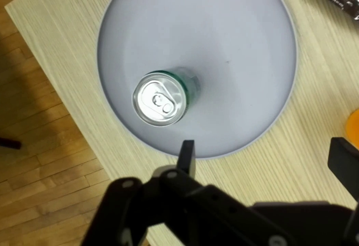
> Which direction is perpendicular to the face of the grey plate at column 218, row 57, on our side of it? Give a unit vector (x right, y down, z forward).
(-0.22, 0.18, -0.96)
